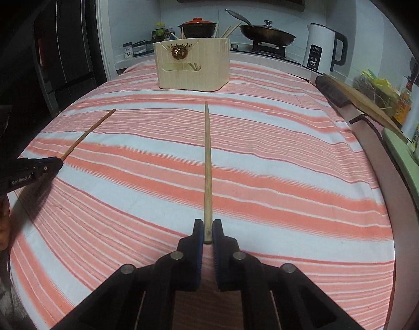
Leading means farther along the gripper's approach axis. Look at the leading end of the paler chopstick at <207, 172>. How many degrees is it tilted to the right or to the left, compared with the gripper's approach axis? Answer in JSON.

{"direction": "none", "degrees": 0}

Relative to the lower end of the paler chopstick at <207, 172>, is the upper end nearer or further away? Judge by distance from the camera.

Further away.

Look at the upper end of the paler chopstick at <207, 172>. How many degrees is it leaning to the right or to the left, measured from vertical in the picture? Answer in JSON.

{"direction": "none", "degrees": 0}

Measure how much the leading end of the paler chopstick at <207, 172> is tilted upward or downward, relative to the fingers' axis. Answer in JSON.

{"direction": "up", "degrees": 37}

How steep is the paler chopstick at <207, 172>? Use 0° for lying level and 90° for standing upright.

0°.

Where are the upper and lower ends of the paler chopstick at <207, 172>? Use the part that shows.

<207, 101> and <208, 243>

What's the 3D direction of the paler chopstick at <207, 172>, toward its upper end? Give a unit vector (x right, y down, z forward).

x=-0.01, y=-0.72, z=0.70

